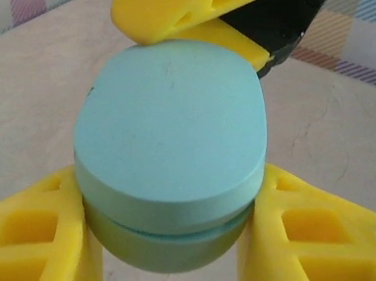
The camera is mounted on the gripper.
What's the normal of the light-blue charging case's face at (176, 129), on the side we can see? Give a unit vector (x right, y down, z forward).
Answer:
(0.06, -0.66, -0.75)
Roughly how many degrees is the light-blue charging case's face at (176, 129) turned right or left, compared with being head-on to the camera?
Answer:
3° right.
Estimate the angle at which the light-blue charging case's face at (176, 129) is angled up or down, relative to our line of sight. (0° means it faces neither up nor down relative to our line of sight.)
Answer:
43° up.
